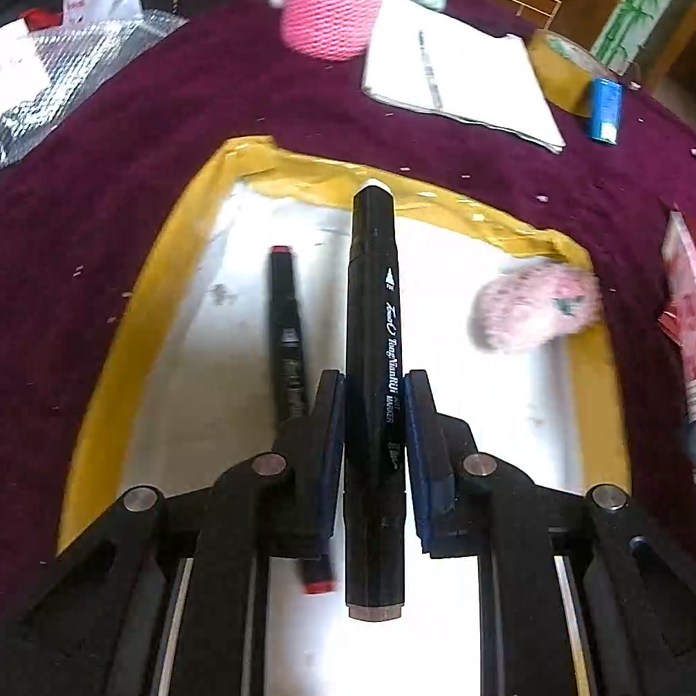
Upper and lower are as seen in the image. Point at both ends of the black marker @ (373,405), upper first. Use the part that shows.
(372,185) and (374,621)
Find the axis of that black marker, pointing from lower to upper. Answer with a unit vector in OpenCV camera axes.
[0.02, -0.93, 0.36]
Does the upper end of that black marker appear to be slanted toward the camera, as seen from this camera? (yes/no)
No
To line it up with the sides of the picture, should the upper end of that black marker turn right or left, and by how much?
0°
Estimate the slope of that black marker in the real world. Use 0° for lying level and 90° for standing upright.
2°
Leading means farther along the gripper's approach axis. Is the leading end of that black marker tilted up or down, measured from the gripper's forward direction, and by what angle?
44° up
